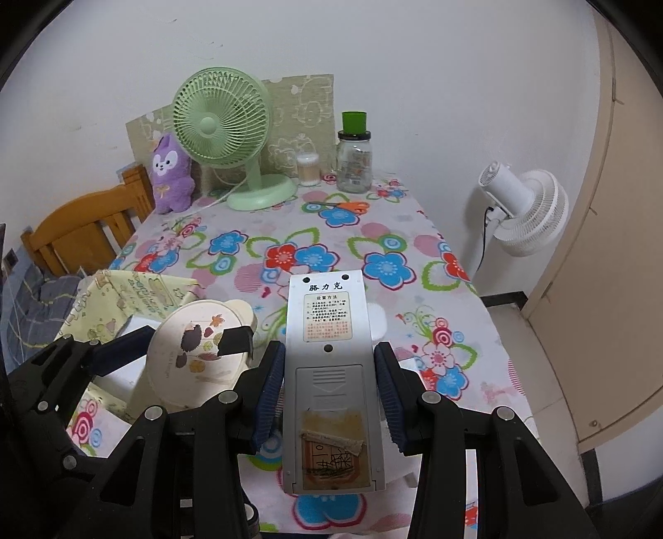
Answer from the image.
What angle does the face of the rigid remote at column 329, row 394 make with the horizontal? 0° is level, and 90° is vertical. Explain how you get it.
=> Normal (right, down, forward): (-0.09, -0.67, -0.73)
Up: (-0.04, -0.74, -0.67)
Result: 6 deg
